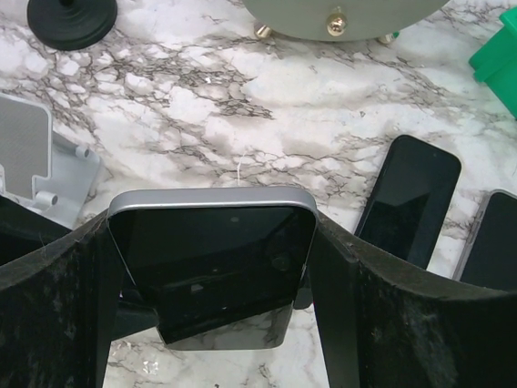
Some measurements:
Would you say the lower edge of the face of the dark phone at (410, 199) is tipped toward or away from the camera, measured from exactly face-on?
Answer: Toward the camera.
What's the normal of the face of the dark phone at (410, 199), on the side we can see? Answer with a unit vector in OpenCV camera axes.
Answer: (0.04, -0.24, -0.97)
